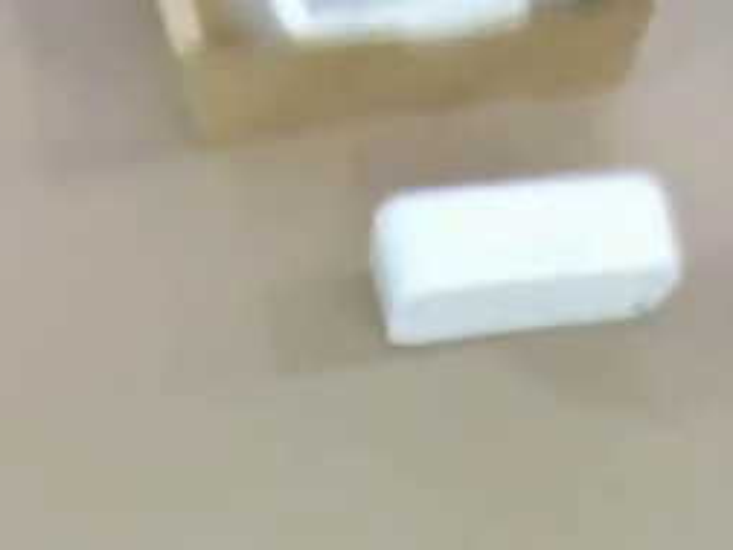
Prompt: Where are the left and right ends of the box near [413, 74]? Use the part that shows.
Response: [172, 105] and [656, 63]

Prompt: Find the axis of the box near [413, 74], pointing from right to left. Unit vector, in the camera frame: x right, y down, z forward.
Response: x=-0.96, y=0.15, z=-0.23

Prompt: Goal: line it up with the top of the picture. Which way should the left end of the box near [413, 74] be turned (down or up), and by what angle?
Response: turn it 5 degrees up

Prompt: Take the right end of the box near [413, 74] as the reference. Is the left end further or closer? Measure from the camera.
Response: closer

